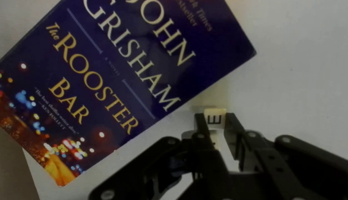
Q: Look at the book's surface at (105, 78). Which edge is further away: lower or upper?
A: lower
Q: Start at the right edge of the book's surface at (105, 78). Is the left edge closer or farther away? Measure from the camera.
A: farther away
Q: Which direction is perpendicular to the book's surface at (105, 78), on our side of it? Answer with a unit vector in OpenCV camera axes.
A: (-0.10, 0.28, -0.95)
